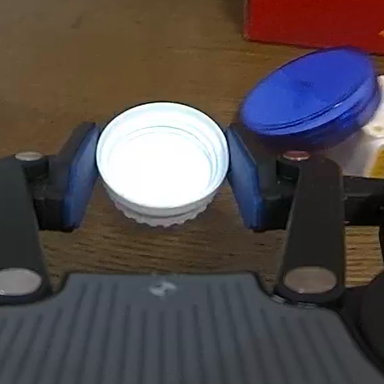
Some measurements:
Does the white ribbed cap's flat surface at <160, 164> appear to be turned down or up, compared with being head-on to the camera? Up.
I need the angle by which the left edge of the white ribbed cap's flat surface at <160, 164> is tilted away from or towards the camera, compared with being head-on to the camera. Towards the camera by 1 deg.
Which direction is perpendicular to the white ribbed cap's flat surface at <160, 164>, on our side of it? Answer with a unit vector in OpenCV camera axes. [0.06, -0.48, -0.87]
